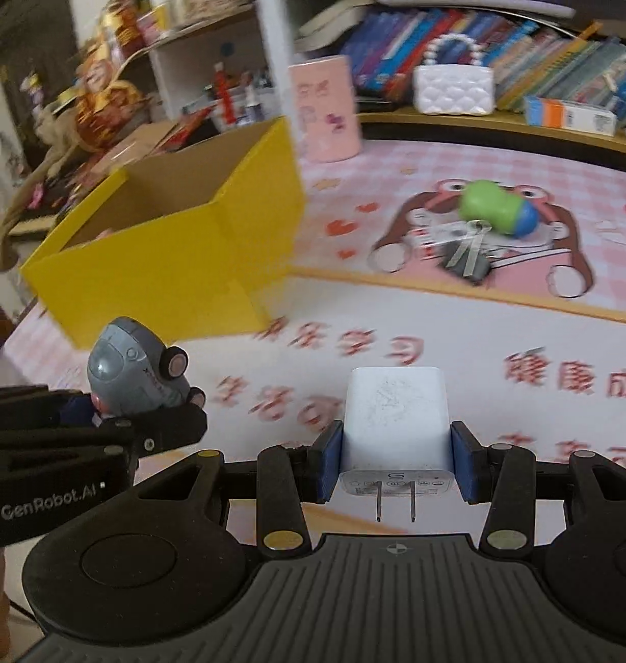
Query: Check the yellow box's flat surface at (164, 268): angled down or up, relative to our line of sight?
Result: down
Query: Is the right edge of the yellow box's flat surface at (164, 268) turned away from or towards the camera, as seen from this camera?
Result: towards the camera
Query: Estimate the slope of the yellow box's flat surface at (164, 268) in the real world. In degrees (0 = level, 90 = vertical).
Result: 89 deg
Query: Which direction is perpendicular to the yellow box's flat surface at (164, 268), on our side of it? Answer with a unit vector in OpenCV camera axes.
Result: [-0.09, 0.74, -0.67]
